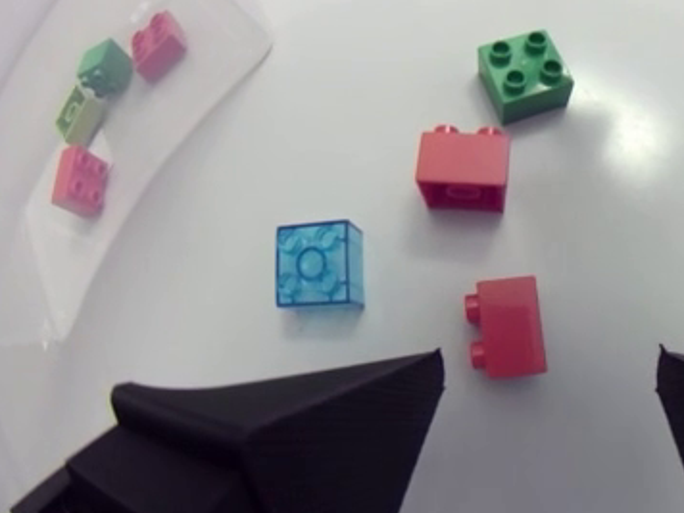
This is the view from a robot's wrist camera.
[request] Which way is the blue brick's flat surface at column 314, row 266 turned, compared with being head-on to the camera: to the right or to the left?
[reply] To the left.
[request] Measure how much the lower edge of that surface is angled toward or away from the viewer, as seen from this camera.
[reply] Toward the viewer by 9°.
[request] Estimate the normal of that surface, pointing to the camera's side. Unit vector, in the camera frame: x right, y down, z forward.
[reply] x=-0.32, y=-0.17, z=-0.93
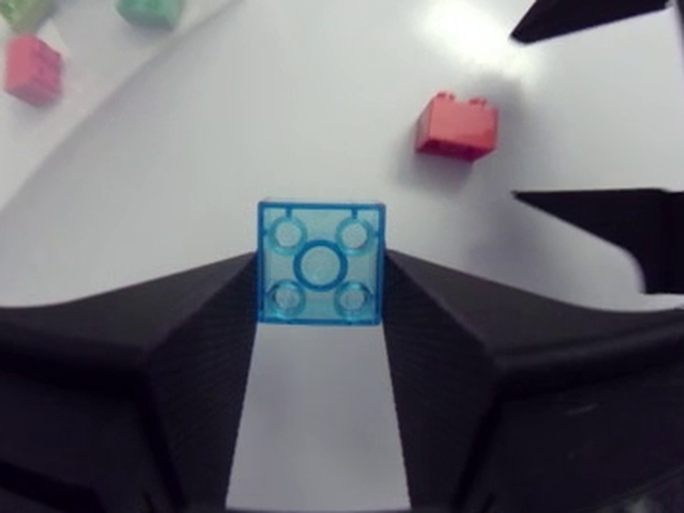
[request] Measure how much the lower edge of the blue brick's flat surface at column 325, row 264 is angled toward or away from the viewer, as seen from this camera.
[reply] Away from the viewer by 8°.
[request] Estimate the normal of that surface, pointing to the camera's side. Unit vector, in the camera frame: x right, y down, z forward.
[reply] x=0.04, y=0.11, z=-0.99
